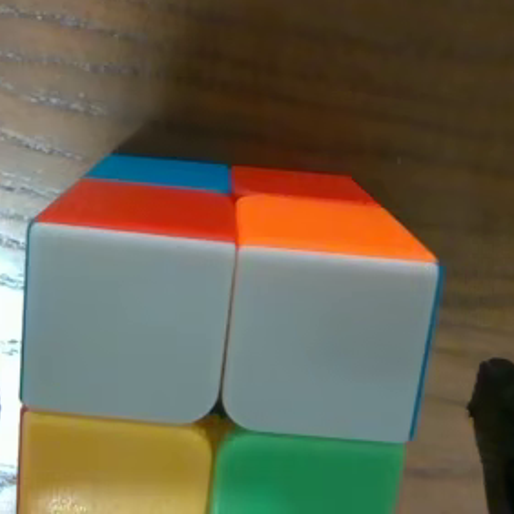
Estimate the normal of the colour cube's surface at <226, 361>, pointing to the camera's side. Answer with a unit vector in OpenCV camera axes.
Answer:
[0.05, 0.31, -0.95]
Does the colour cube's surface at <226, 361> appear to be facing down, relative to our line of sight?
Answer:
yes
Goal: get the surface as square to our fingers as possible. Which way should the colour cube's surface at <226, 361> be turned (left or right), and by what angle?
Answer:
turn it 1 degree left
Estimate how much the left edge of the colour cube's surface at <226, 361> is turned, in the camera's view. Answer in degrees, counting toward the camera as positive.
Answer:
0
